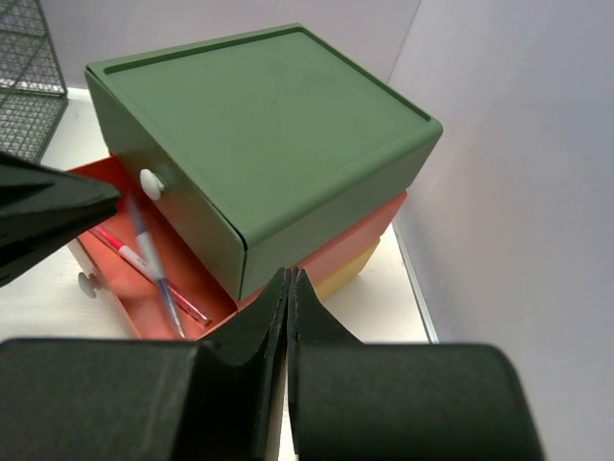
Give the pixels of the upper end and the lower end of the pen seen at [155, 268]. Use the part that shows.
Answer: [128, 197] and [182, 338]
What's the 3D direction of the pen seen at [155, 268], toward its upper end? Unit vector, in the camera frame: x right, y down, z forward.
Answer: x=-0.48, y=-0.76, z=0.43
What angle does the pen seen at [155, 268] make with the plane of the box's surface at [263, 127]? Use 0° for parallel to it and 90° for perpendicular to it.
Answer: 3 deg
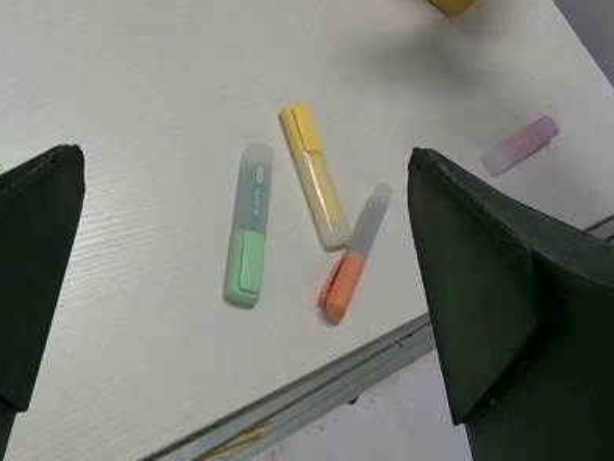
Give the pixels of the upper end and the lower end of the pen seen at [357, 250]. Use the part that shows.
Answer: [387, 184] and [326, 319]
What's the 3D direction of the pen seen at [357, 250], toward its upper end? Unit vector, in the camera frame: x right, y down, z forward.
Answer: x=0.39, y=-0.69, z=0.61
